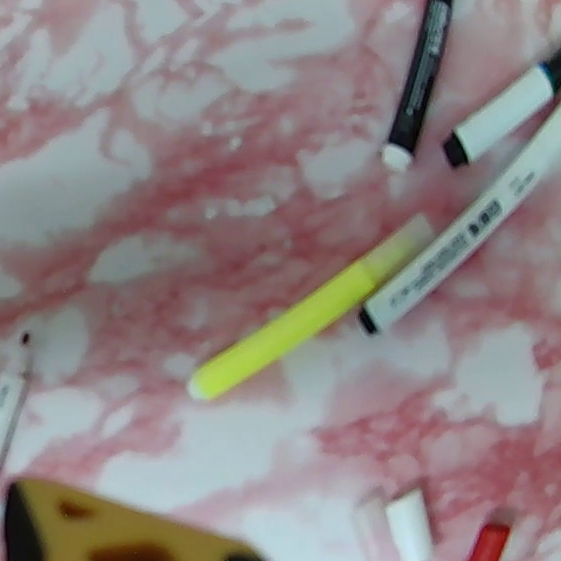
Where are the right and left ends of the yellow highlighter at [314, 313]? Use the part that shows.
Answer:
[429, 225] and [189, 392]
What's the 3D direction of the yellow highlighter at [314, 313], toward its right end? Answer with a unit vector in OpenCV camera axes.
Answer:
x=0.83, y=-0.53, z=-0.16
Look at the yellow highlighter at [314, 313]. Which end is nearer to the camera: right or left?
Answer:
the right end
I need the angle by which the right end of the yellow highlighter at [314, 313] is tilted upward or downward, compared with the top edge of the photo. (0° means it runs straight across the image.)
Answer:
35° upward
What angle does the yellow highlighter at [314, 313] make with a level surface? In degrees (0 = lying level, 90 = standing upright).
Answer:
1°
